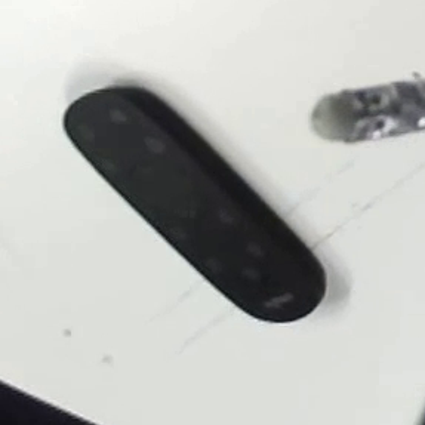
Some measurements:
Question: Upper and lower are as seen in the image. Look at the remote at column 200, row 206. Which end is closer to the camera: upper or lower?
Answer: The upper end

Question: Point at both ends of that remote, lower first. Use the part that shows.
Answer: column 306, row 314 and column 87, row 93

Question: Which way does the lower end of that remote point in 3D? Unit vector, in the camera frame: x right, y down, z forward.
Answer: x=0.64, y=0.75, z=0.18

